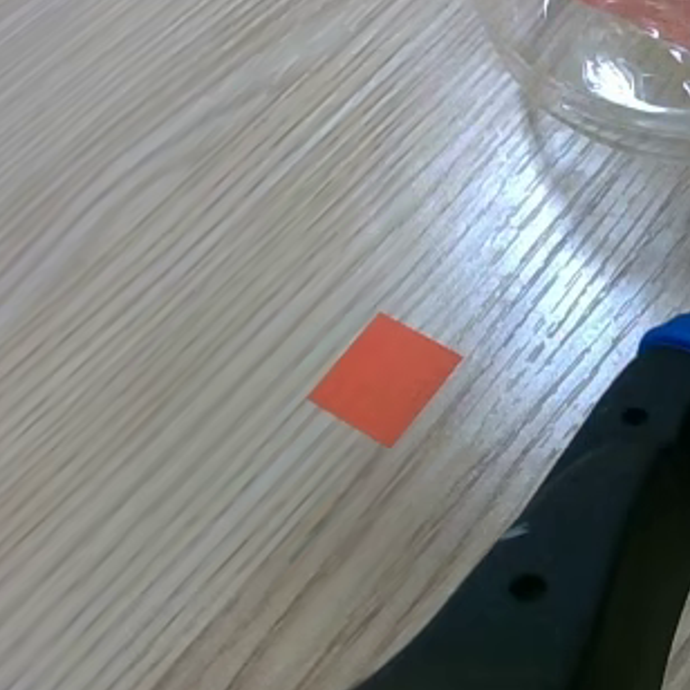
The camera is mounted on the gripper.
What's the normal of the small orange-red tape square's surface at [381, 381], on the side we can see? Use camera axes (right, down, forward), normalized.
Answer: x=-0.41, y=-0.42, z=-0.81
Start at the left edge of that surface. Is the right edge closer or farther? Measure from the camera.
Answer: closer
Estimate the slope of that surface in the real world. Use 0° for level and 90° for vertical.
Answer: 0 degrees
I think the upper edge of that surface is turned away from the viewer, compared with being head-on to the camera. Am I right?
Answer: yes
